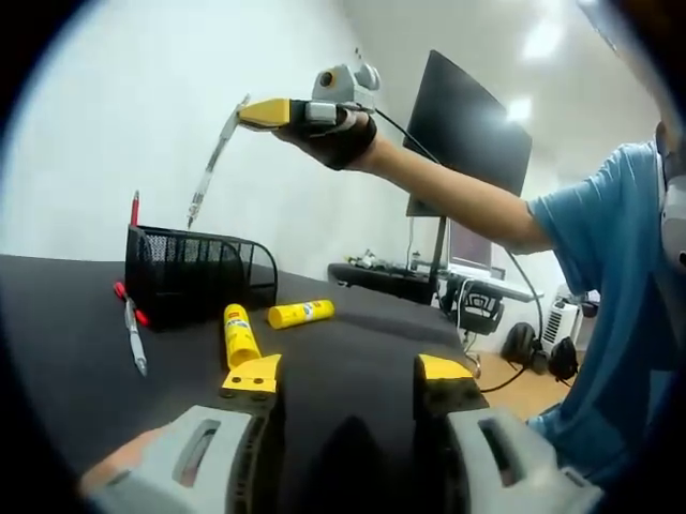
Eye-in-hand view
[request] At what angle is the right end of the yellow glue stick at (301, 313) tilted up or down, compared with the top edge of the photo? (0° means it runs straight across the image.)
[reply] Up by 11°
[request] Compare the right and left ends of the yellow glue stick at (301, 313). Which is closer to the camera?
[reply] Left
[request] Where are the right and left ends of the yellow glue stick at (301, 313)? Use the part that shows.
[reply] (333, 306) and (268, 319)
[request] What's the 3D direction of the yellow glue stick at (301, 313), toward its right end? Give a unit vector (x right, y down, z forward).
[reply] (0.57, 0.04, 0.82)
